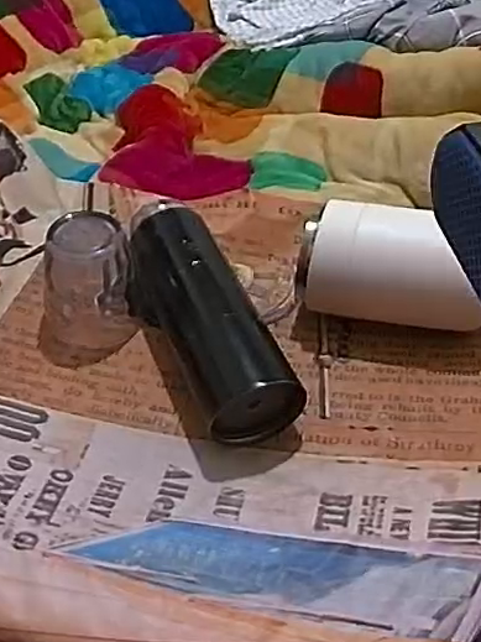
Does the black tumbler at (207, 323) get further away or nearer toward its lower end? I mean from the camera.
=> nearer
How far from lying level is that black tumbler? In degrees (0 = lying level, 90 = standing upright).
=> 0 degrees
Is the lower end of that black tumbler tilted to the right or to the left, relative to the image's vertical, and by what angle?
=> 28 degrees right
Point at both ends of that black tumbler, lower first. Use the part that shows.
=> (270, 436) and (146, 208)
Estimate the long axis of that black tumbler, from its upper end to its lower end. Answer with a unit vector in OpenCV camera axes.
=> x=0.38, y=0.66, z=-0.64
